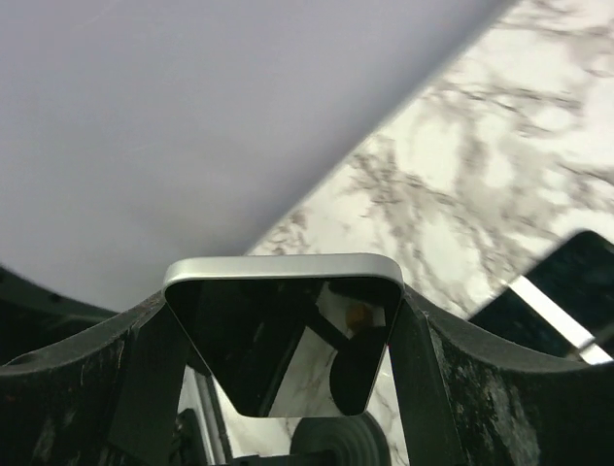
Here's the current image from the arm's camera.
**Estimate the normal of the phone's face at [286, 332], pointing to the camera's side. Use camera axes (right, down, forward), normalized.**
(0.03, 0.74, -0.67)

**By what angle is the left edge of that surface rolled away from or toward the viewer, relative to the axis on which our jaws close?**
Toward by 1°

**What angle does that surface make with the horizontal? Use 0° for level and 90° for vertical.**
79°

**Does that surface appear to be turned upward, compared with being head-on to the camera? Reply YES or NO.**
NO

